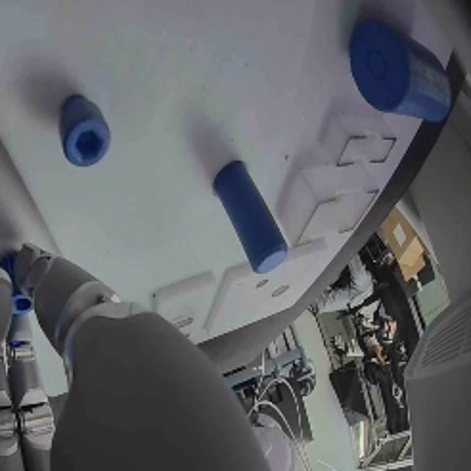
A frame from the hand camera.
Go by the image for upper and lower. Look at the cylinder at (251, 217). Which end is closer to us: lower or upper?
Lower
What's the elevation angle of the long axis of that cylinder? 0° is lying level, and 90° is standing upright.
88°
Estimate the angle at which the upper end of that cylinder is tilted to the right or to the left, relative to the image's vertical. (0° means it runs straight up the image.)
Left by 27°
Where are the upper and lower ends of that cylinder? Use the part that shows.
(224, 169) and (275, 268)
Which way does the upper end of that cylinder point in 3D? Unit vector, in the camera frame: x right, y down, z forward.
[-0.47, -0.79, 0.40]
